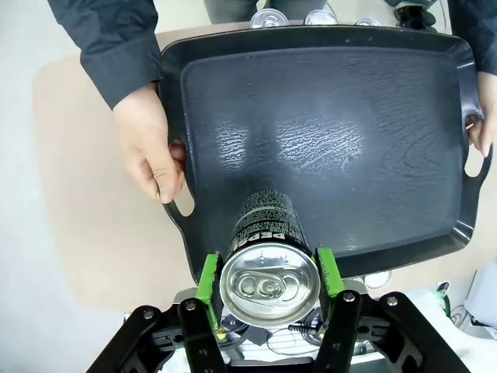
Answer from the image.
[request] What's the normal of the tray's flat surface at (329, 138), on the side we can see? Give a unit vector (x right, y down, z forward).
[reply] x=-0.03, y=0.24, z=-0.97
